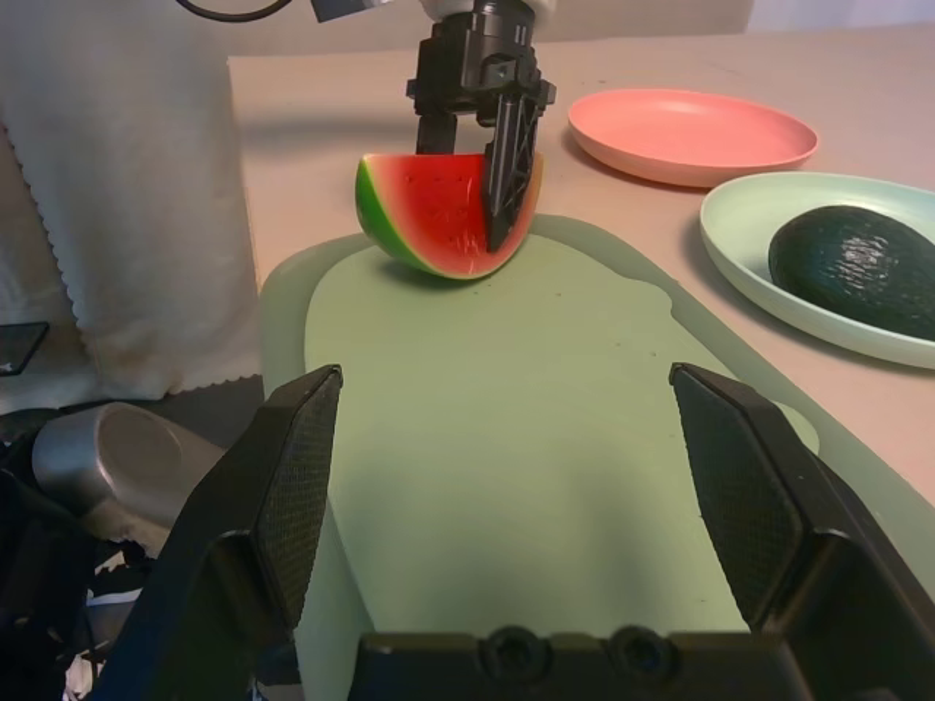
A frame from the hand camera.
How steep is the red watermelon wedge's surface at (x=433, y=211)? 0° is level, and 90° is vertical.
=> 64°
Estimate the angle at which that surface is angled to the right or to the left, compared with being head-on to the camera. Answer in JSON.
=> {"direction": "right", "degrees": 38}
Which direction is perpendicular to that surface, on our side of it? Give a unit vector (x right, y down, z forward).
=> [0.66, 0.09, -0.75]
